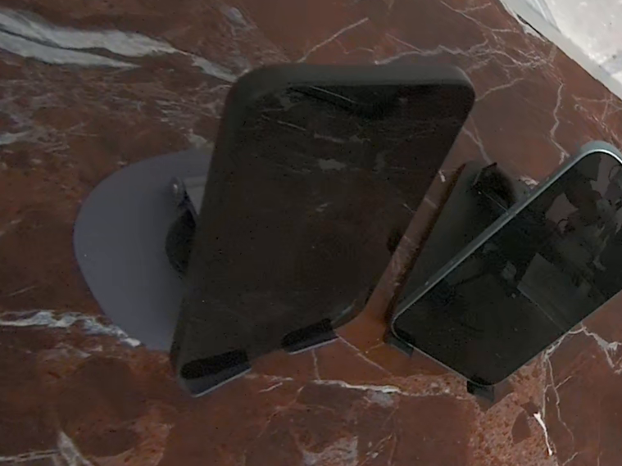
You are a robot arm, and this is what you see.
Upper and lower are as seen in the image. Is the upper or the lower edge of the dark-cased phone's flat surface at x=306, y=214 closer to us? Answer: the upper edge
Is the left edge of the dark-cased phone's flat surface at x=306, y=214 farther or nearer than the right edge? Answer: nearer
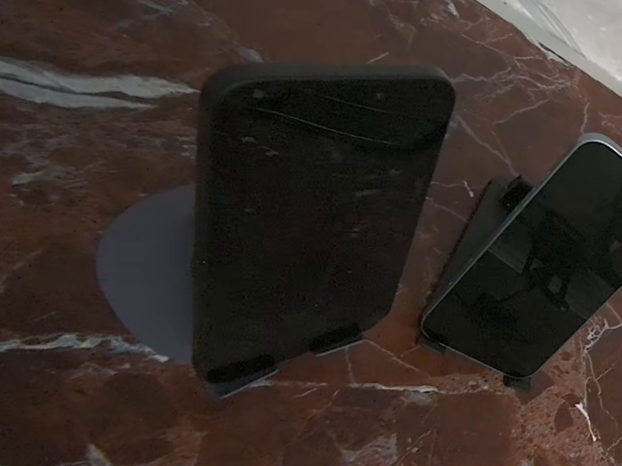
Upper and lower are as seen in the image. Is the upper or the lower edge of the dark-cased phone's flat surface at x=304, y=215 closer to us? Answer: the upper edge
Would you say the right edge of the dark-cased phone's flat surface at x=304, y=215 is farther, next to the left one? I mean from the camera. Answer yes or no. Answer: yes
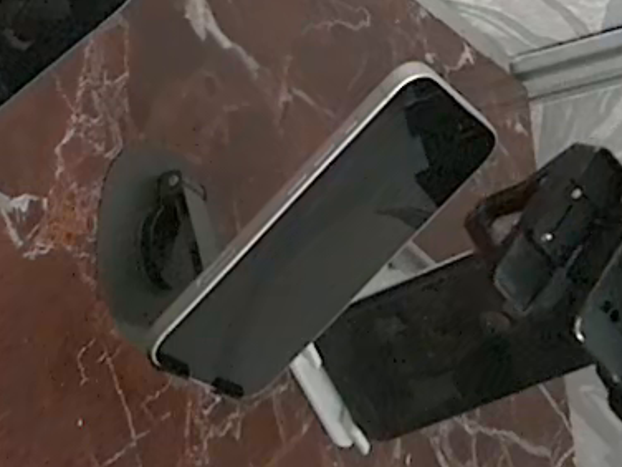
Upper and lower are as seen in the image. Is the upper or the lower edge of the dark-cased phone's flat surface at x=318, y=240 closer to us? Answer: the upper edge
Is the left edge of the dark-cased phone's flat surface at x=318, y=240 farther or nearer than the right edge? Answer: nearer
